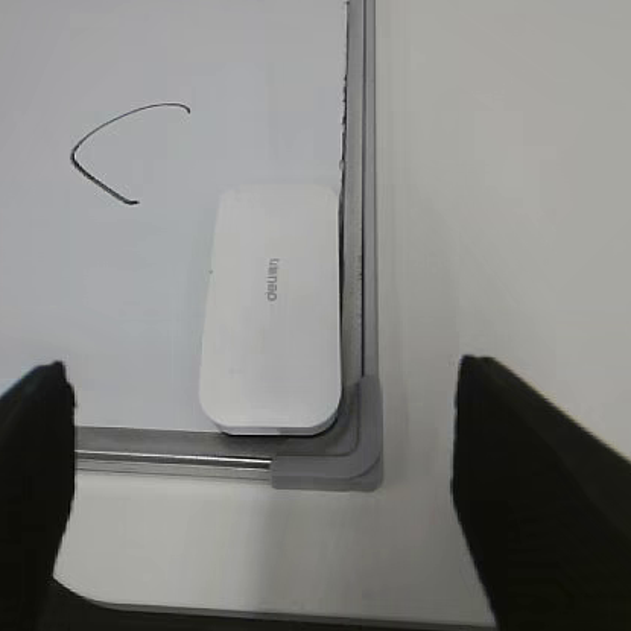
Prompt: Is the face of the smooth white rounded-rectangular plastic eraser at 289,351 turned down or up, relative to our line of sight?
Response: Up

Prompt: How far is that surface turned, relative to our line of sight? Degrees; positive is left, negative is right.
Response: 4

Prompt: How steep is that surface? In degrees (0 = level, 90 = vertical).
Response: 3 deg

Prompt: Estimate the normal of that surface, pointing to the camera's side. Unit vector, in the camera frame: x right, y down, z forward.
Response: x=-0.04, y=-0.53, z=-0.84

